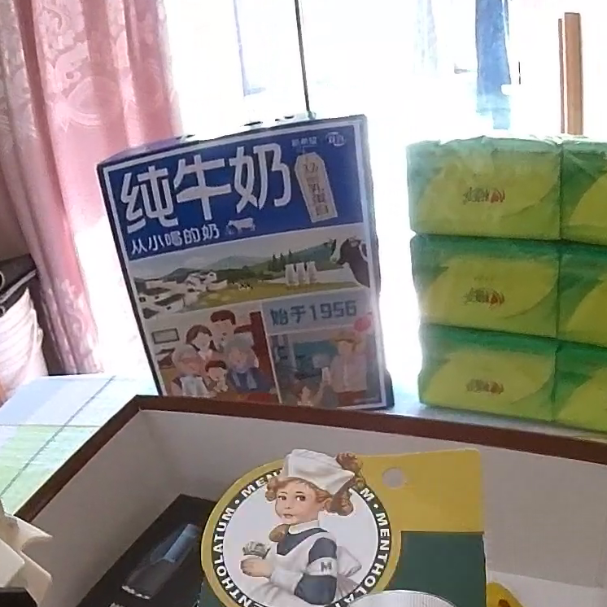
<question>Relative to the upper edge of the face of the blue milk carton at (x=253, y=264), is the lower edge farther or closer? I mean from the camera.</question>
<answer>farther</answer>
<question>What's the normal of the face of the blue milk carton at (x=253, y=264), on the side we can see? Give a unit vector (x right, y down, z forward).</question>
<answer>(-0.06, 0.37, -0.93)</answer>
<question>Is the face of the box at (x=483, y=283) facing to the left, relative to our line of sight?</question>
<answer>yes</answer>
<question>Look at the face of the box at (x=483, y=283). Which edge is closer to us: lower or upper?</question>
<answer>upper</answer>
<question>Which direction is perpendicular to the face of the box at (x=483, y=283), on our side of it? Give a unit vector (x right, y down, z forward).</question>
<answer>(-0.51, 0.30, -0.80)</answer>
